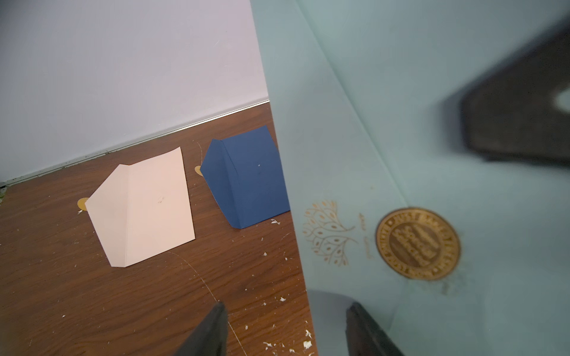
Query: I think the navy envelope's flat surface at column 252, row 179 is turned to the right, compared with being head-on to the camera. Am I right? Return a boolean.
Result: false
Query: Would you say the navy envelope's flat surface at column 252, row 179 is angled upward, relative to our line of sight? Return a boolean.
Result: true
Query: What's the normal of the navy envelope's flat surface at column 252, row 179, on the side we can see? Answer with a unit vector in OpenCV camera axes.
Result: [-0.07, -0.61, -0.79]
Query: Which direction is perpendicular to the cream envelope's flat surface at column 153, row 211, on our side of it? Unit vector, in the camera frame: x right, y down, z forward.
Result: [-0.07, -0.62, -0.78]
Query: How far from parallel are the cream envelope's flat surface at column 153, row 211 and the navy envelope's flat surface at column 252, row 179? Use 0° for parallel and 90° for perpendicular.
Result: 1 degree
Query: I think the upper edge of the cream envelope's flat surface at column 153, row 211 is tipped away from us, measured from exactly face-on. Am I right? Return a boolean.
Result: true
